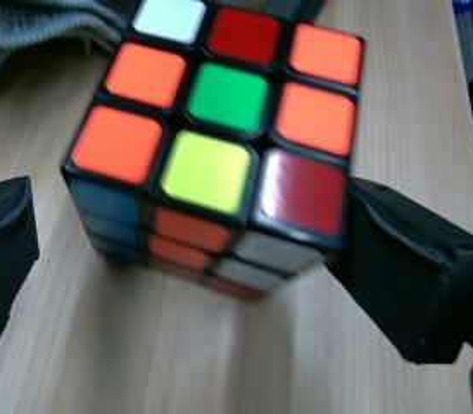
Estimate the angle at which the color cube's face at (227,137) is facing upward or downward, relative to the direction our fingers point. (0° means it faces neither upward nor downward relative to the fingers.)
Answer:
35 deg upward.
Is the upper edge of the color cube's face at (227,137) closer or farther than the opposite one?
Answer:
Farther.
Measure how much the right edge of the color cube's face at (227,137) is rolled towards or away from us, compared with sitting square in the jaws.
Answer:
1 deg towards us.
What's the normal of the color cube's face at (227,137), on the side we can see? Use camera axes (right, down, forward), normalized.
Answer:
[0.19, -0.30, -0.94]
